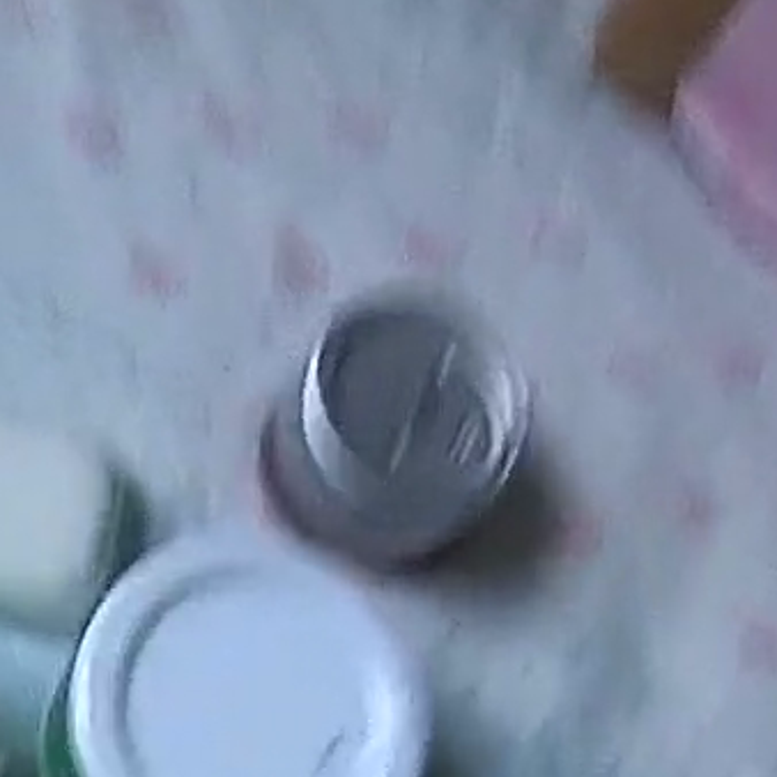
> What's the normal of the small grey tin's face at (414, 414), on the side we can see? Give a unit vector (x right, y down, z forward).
x=0.32, y=-0.40, z=-0.86
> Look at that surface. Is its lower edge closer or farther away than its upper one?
Closer
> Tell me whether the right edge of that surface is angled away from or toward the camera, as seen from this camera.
Away from the camera
